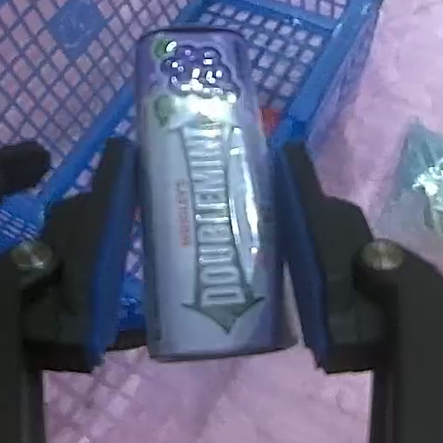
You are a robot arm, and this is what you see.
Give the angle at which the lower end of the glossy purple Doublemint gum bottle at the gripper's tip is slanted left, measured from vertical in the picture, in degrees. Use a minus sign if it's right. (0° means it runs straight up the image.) -8
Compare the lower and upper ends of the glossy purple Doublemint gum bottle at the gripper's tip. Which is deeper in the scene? upper
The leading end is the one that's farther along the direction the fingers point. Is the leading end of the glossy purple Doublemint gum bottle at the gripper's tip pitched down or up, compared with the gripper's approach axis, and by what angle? up by 39°
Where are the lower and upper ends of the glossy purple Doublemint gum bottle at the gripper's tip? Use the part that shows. (229, 358) and (185, 26)
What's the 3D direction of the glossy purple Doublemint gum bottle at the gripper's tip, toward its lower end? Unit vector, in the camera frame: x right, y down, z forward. [0.13, 0.96, -0.24]
